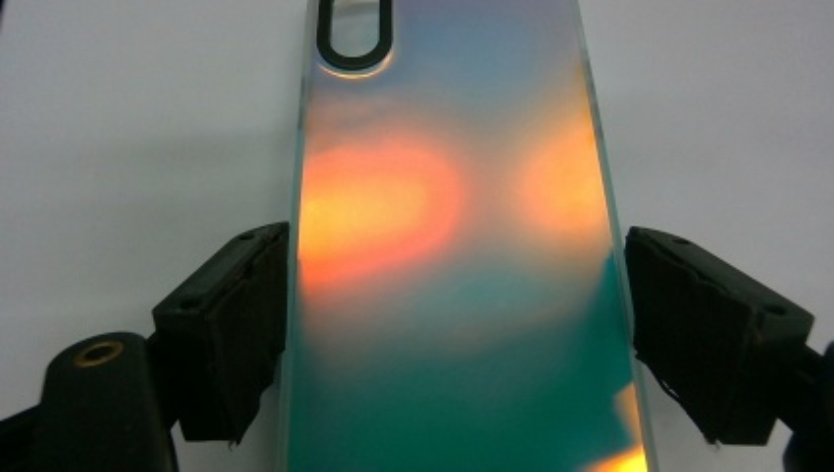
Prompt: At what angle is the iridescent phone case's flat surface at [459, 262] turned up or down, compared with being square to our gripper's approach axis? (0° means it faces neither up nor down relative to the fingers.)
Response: Up by 31°.

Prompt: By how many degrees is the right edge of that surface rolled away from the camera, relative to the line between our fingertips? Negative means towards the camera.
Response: 1

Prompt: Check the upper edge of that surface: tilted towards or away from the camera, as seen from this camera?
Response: Away from the camera.

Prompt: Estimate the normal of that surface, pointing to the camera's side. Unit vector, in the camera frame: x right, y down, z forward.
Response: x=0.02, y=-0.24, z=-0.97

